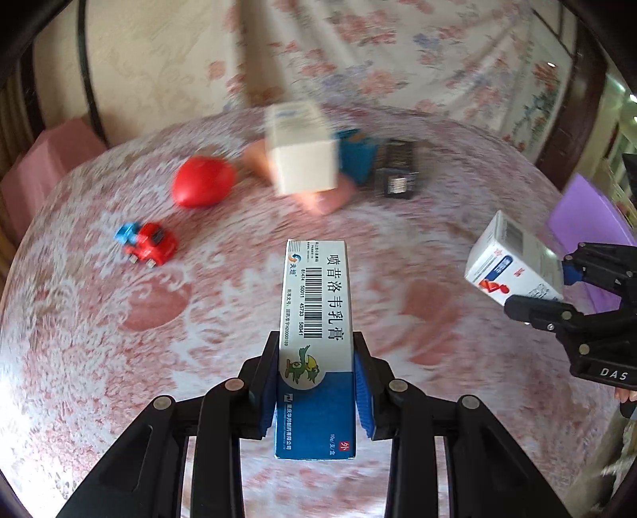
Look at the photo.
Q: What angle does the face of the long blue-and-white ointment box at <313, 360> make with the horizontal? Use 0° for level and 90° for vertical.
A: 4 degrees
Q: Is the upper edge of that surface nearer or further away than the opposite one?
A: further away
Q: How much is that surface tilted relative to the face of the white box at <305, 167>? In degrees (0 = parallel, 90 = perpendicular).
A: 89 degrees
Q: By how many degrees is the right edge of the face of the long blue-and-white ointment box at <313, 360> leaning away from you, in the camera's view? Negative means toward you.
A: 0
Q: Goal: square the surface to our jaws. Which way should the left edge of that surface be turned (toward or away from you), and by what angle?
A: turn it 1 degree toward me
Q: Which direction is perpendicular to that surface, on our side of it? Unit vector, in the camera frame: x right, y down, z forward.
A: x=0.01, y=-0.58, z=-0.82
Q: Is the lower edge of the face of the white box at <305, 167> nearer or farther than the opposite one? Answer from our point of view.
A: farther
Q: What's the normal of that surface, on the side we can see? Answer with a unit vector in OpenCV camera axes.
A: x=0.17, y=0.81, z=-0.55
